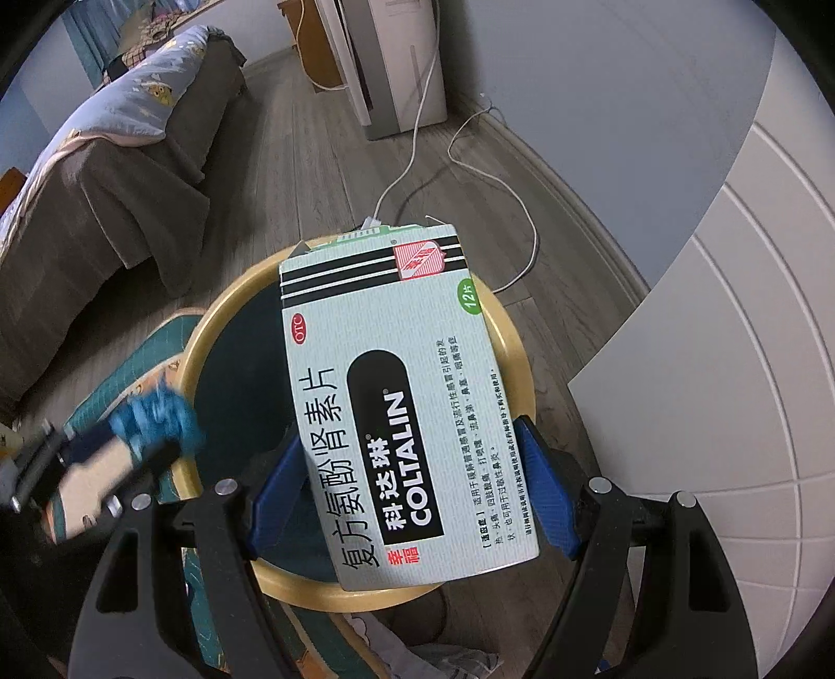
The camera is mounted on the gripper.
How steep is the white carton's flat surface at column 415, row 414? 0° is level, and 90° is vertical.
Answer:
11 degrees.
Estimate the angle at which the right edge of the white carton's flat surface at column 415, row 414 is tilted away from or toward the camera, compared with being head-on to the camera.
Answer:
Toward the camera by 2 degrees.
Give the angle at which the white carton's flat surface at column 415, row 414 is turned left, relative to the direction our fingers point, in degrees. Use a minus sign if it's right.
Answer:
3
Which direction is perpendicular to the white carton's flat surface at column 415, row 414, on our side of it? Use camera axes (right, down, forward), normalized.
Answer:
(-0.03, -0.26, -0.97)
